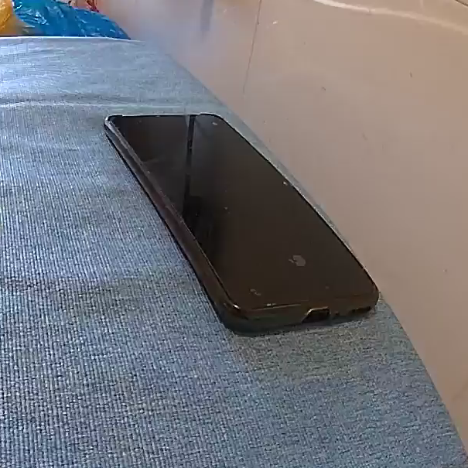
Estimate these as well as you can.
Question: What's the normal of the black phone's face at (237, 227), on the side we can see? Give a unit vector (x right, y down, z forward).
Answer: x=0.26, y=-0.78, z=-0.56

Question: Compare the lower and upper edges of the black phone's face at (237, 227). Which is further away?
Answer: Upper.

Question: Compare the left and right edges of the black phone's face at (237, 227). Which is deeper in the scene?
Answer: Right.

